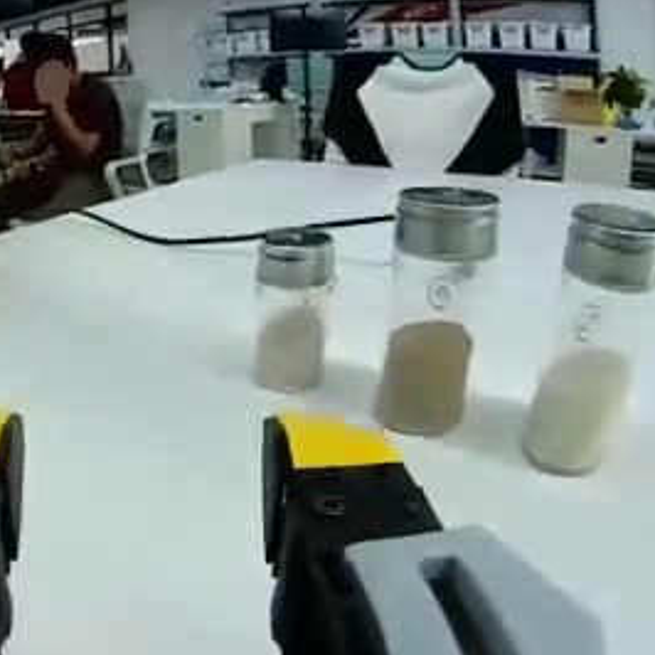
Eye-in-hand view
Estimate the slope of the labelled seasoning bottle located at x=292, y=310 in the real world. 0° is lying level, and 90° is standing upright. 89°.
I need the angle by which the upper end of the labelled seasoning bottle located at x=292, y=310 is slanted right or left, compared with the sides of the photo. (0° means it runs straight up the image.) 2° right.
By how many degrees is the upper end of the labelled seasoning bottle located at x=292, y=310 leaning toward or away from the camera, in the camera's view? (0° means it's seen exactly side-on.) 24° toward.
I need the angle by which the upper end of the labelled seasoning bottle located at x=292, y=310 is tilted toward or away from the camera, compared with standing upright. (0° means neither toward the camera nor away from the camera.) 1° away.
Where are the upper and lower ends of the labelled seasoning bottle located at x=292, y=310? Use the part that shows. x=294, y=229 and x=288, y=391
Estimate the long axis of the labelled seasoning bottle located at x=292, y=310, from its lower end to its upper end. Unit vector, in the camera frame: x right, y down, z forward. x=0.05, y=-0.90, z=-0.43
